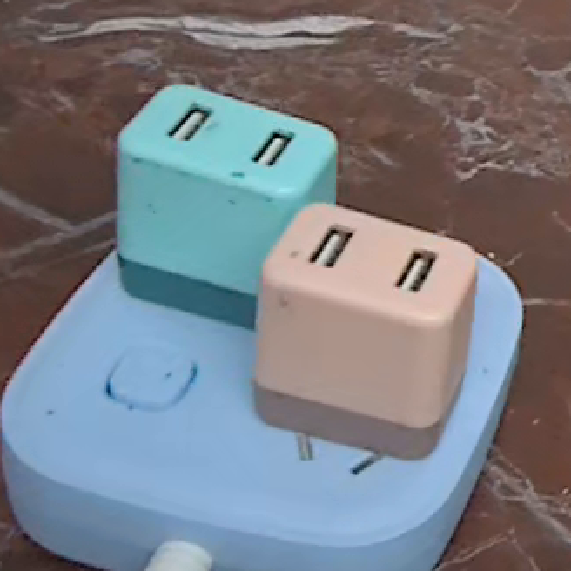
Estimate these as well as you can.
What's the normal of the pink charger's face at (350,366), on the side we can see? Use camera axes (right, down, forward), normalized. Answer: (-0.41, 0.63, -0.66)
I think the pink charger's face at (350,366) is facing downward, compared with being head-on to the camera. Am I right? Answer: Yes
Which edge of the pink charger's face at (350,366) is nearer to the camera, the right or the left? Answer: Right
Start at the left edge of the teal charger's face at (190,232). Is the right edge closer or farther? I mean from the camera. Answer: Closer
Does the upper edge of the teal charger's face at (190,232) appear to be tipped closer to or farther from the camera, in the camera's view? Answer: Closer
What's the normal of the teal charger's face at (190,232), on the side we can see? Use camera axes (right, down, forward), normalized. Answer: (-0.43, 0.61, -0.67)
